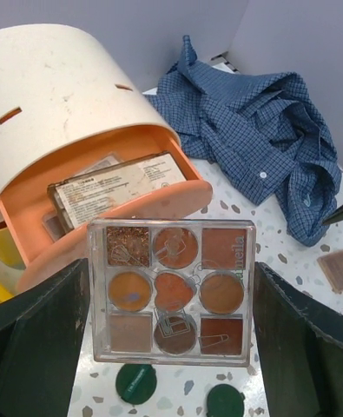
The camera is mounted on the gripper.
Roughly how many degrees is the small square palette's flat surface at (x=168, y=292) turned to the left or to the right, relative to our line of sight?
8 degrees left

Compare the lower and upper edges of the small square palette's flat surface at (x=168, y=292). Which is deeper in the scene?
Lower

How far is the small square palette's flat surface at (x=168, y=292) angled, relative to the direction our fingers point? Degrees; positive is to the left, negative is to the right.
6

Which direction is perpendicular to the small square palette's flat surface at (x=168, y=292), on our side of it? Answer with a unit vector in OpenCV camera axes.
(-0.12, 0.13, -0.98)

